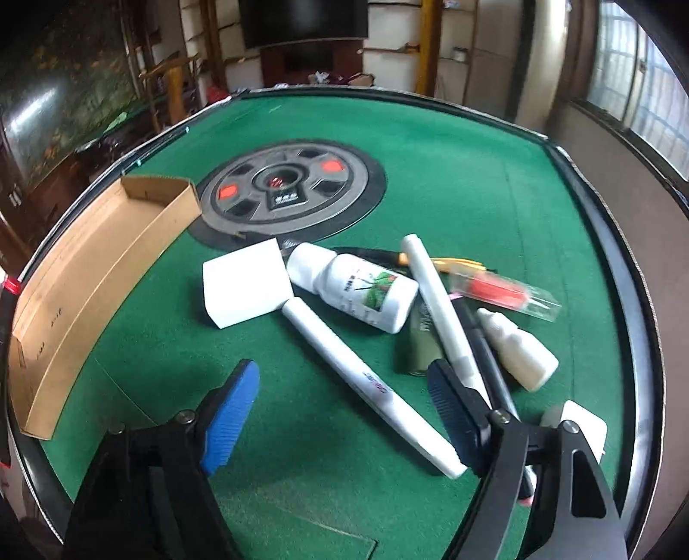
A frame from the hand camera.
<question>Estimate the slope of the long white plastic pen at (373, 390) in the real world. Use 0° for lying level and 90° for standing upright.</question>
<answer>1 deg</answer>
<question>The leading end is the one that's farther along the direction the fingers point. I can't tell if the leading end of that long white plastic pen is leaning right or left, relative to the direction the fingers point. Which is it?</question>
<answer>Left</answer>
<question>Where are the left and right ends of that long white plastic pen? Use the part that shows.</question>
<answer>(287, 300) and (464, 473)</answer>
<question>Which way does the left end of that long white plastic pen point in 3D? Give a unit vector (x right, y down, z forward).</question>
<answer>x=-0.67, y=-0.59, z=0.44</answer>
